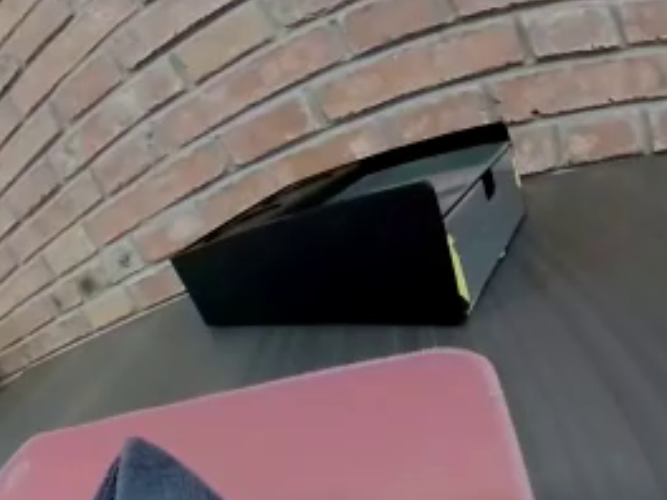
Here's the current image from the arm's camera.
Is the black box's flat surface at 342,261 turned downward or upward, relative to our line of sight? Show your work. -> Normal (right, down, forward): [-0.50, 0.40, -0.77]
Result: Down.
